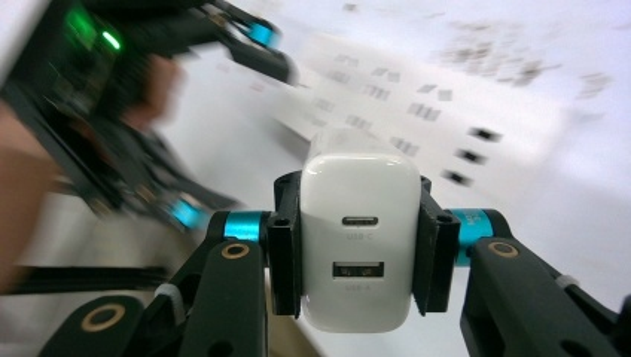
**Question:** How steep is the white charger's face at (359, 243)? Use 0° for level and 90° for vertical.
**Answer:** 48 deg.

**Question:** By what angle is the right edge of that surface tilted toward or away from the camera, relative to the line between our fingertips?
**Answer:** 1 deg toward.

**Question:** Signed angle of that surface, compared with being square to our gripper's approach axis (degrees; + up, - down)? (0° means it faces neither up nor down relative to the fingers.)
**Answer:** 4

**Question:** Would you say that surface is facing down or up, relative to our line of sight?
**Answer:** Down.

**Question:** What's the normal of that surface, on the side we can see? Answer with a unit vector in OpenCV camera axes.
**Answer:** (-0.02, 0.25, -0.97)

